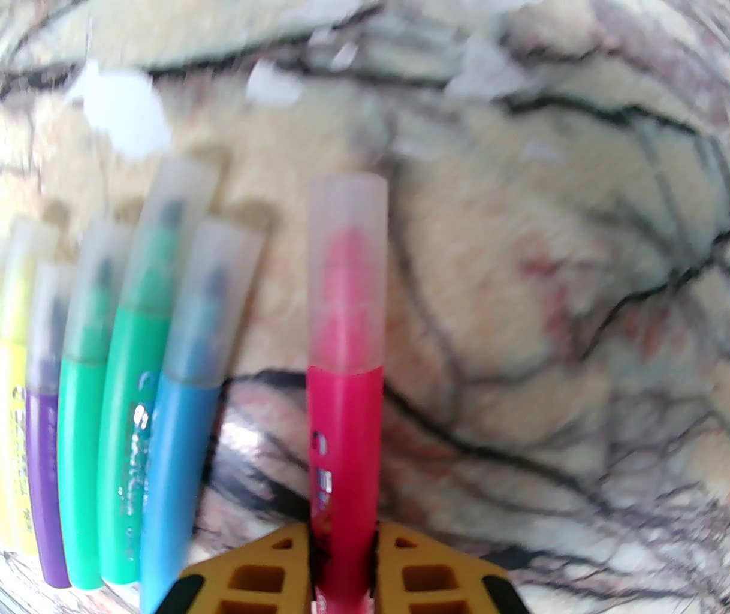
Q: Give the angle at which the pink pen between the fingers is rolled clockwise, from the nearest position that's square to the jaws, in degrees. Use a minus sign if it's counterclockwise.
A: 1
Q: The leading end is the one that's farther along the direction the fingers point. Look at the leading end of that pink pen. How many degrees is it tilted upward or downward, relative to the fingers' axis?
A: up by 67 deg
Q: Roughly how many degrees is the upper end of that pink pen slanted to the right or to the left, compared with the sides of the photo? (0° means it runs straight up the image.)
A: 0 deg
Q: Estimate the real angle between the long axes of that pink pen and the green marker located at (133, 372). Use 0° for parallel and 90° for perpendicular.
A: 17 deg
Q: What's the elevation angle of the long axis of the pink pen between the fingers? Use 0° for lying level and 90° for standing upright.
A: 1 deg
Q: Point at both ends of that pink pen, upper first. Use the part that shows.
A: (346, 173) and (343, 613)
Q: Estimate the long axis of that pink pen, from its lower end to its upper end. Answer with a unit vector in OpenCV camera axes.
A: [0.01, -1.00, -0.07]
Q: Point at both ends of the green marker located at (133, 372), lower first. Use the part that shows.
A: (119, 584) and (191, 159)
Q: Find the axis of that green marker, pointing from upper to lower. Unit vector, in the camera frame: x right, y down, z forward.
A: [-0.29, 0.96, 0.02]
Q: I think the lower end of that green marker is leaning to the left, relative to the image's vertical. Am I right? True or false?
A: true
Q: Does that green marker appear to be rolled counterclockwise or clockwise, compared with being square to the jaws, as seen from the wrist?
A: CW
